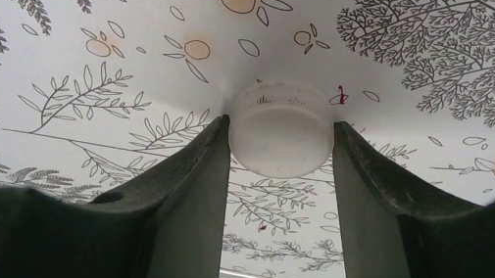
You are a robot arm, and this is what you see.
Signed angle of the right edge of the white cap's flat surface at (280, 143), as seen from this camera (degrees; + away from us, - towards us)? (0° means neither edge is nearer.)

0

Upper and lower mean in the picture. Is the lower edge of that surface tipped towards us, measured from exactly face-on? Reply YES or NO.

NO

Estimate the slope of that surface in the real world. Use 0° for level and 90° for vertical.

3°

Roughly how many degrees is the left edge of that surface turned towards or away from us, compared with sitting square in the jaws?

towards us by 1°

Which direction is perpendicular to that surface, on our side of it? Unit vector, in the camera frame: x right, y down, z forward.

(-0.07, 0.67, -0.73)

